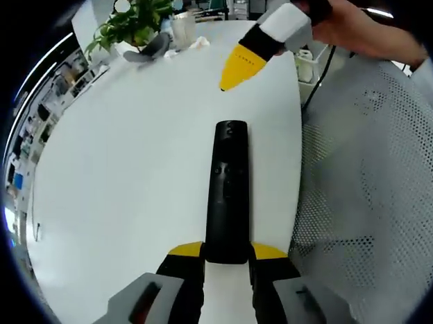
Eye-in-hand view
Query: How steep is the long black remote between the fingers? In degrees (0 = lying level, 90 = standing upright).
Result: 5 deg
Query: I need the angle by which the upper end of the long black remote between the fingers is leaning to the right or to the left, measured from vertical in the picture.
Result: 0 deg
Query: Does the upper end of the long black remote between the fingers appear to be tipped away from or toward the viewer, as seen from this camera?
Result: away
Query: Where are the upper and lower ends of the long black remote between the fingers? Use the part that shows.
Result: column 230, row 120 and column 229, row 263
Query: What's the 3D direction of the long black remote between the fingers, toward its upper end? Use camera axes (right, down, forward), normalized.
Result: [0.04, -0.92, 0.40]
